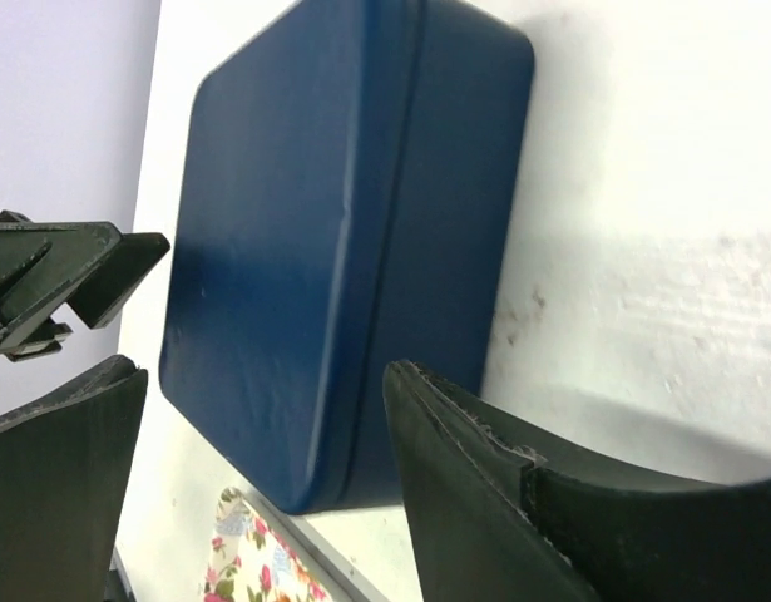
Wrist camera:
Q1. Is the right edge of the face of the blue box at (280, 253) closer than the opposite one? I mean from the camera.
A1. Yes.

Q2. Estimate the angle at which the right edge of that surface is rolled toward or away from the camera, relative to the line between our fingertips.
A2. 62 deg toward.

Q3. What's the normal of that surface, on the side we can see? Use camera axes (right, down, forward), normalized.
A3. (-0.76, -0.09, -0.64)

